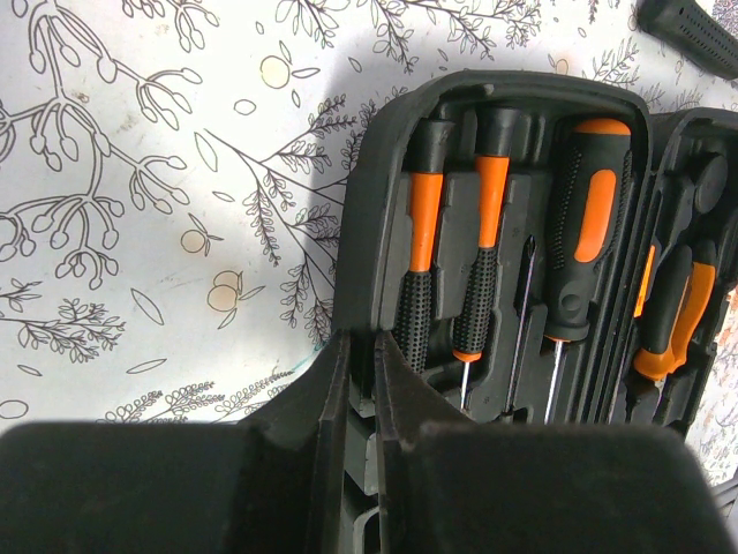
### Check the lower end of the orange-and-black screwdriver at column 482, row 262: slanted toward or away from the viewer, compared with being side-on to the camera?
Away.

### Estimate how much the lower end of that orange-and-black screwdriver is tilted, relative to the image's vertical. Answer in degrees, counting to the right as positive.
-8

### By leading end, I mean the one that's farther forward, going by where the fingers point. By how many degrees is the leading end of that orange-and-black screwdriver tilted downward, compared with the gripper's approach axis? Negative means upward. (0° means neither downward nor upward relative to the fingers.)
-57

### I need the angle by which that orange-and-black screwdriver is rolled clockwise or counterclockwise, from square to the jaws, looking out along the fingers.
4° CW.

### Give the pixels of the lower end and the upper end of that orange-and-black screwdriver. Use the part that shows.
column 461, row 409 and column 504, row 107

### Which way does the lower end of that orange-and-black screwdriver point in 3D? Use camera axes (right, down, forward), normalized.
(-0.07, 0.96, 0.28)

